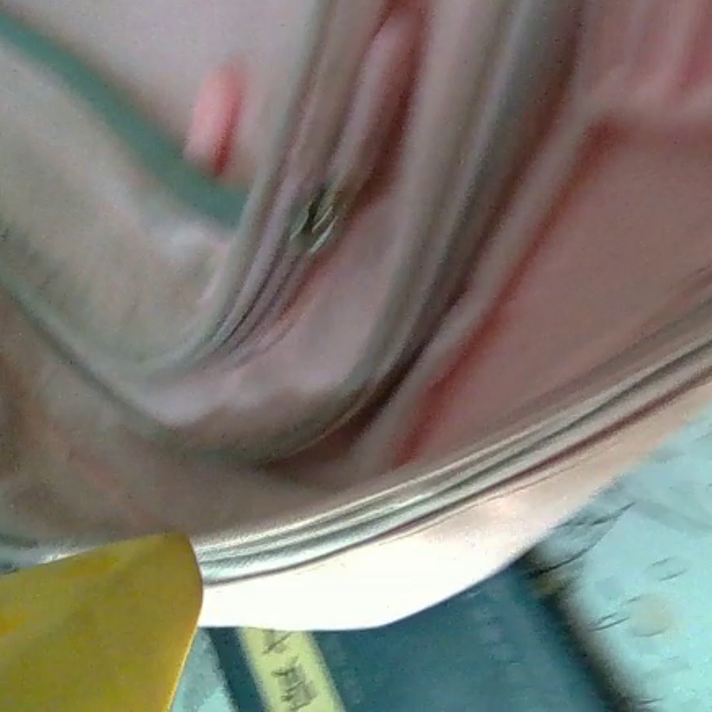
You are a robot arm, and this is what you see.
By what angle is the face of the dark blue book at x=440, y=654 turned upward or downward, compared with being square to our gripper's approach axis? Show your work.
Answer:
Normal (right, down, forward): (-0.68, 0.10, -0.73)
Fingers: (0.18, -0.47, 0.86)
Result: 22° up
